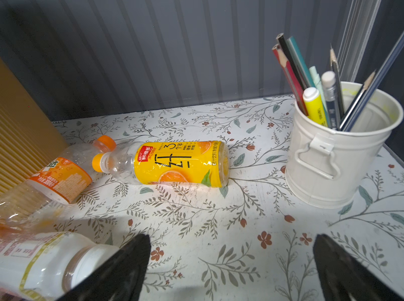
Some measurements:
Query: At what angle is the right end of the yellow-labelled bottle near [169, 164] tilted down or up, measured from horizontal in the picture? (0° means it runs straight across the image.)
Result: 2° up
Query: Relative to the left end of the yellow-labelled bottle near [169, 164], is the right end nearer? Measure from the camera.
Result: yes
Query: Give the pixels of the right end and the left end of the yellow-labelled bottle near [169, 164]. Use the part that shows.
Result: [228, 161] and [91, 166]
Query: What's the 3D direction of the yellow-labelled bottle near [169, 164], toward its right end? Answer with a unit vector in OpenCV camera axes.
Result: x=0.92, y=-0.05, z=-0.39
